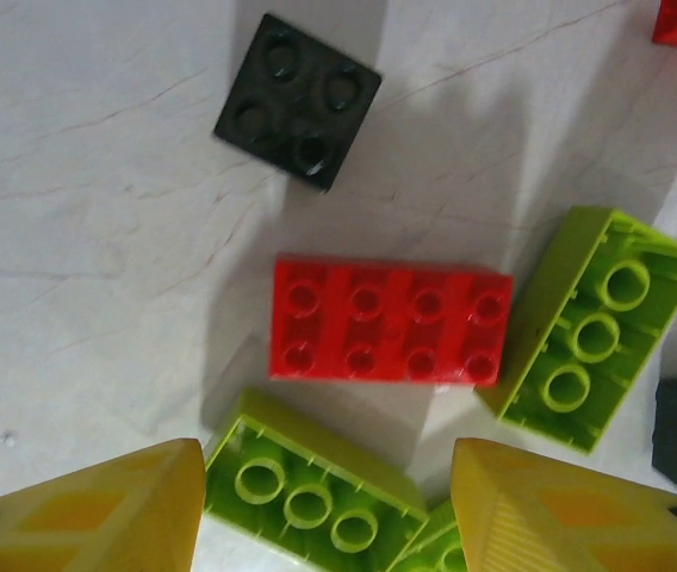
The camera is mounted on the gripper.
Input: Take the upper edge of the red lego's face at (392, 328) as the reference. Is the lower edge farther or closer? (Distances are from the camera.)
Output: Farther
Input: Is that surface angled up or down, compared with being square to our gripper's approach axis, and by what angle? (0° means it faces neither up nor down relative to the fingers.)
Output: Up by 18°
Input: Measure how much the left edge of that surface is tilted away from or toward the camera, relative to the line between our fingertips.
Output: Toward the camera by 4°
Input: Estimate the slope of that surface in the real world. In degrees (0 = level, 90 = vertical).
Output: 4°
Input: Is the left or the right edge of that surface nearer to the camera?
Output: The left edge
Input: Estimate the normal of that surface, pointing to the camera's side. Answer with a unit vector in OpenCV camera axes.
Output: x=0.10, y=0.14, z=-0.99
